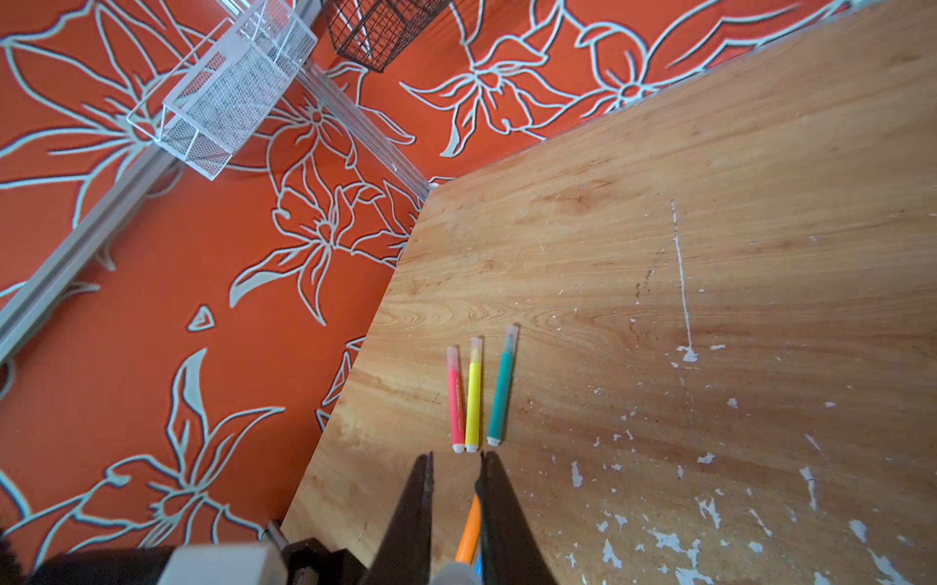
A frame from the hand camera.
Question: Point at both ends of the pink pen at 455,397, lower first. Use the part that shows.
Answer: 459,453 and 452,346

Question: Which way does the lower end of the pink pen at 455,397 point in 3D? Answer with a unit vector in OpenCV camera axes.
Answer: x=0.09, y=0.70, z=-0.71

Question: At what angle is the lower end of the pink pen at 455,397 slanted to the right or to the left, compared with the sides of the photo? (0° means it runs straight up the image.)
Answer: 4 deg to the right

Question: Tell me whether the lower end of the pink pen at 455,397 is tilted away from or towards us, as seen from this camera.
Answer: towards us

